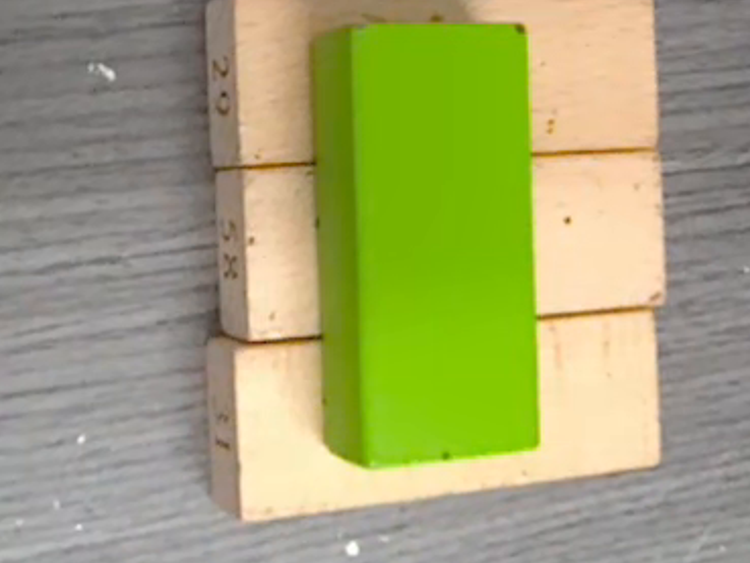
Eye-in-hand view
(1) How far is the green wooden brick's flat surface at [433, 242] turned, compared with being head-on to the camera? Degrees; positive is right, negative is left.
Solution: 27
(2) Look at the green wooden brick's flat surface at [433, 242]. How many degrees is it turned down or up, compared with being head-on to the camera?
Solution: 2° down
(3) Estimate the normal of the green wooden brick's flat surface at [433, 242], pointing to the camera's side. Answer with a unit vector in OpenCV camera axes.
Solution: (0.42, 0.06, -0.91)
